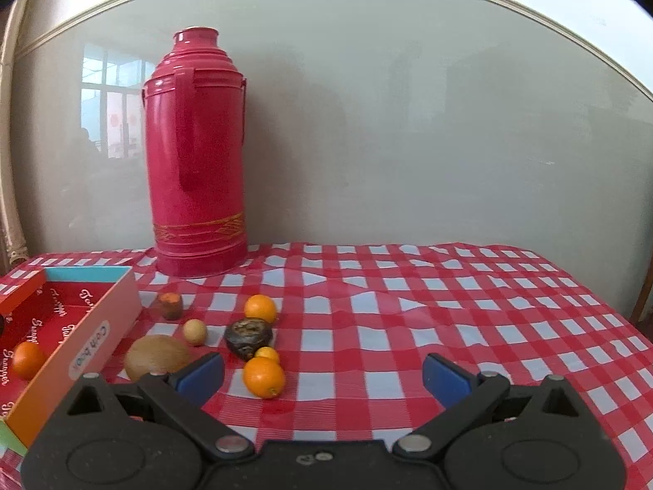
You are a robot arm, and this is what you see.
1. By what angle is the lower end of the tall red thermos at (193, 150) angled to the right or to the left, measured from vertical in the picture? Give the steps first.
Ends: lower (207, 276); upper (194, 27)
Result: 3 degrees to the right
